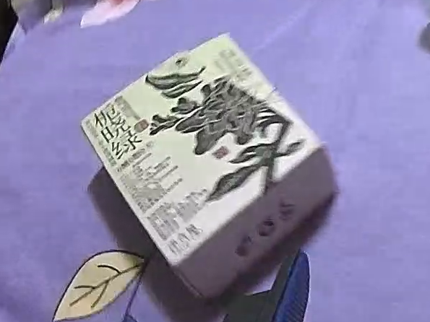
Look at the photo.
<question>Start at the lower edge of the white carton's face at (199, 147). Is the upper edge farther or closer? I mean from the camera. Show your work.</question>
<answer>Normal (right, down, forward): x=-0.31, y=-0.61, z=-0.73
Result: Farther</answer>
